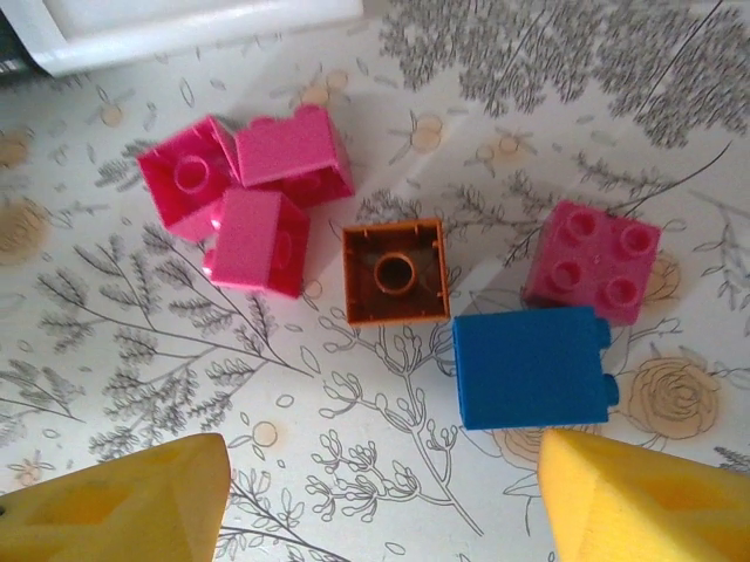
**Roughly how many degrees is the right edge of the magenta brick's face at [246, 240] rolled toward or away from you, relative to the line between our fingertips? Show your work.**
Normal (right, down, forward): x=-0.12, y=-0.16, z=-0.98
Line between the fingertips: x=1.00, y=-0.02, z=-0.01
Result: toward by 6°

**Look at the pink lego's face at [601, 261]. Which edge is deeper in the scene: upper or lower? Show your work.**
Normal (right, down, forward): x=-0.15, y=-0.18, z=-0.97
Result: upper

